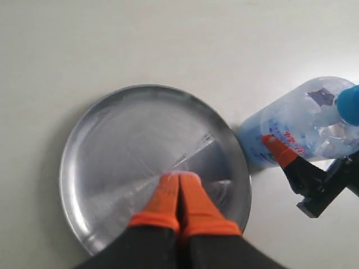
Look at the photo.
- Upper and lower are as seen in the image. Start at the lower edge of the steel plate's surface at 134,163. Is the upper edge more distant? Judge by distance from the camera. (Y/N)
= Y
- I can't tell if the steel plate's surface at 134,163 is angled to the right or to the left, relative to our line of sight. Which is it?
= right
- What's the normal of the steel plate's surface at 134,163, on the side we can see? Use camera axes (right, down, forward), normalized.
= [0.39, -0.28, -0.88]
